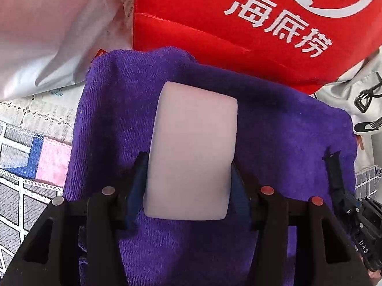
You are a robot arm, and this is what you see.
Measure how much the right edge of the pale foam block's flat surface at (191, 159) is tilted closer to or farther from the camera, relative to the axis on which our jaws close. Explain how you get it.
Normal (right, down, forward): (0.31, -0.04, -0.95)
Line between the fingertips: (1.00, 0.00, 0.04)
Result: 16 degrees farther
